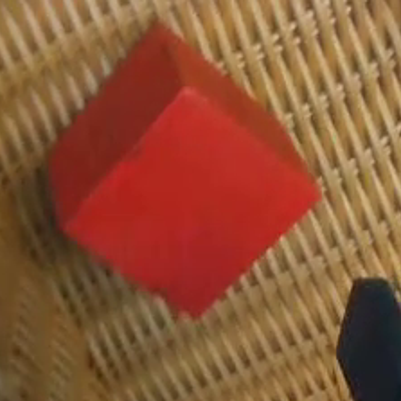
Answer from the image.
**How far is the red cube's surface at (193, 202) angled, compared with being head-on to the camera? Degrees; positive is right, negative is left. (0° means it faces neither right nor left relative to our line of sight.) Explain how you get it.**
Normal (right, down, forward): (0.18, 0.51, -0.84)
Result: 12

